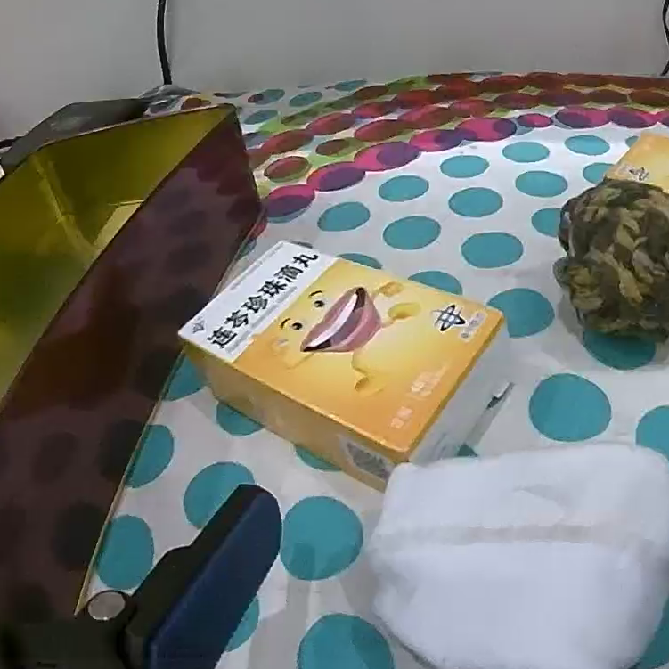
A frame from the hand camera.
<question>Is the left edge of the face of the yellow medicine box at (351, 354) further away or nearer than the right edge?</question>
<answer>Further away</answer>
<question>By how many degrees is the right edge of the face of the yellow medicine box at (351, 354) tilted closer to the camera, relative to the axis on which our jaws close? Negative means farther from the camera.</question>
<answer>1</answer>
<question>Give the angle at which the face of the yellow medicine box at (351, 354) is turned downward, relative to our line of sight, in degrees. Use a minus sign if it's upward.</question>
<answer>-42</answer>
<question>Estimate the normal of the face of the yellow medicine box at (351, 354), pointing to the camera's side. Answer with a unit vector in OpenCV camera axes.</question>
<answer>x=-0.22, y=-0.69, z=-0.69</answer>
